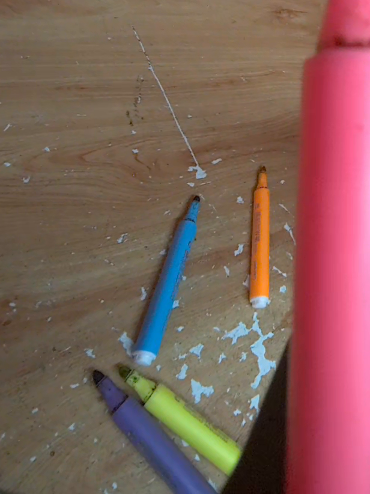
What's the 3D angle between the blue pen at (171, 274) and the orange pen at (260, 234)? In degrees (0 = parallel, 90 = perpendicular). 11 degrees
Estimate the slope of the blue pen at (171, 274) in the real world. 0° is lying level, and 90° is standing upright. 0 degrees
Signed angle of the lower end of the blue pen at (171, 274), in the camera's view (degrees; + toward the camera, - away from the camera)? 20
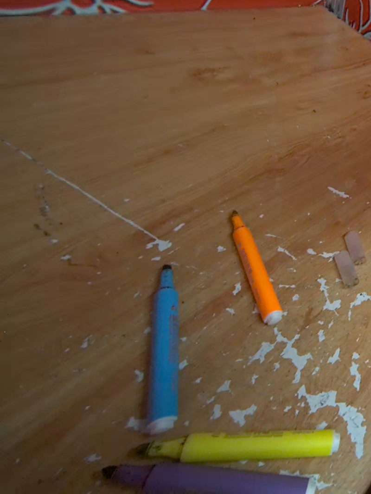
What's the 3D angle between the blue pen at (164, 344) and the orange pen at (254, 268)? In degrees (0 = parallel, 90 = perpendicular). 10 degrees
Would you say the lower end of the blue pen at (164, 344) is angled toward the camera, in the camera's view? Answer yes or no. yes
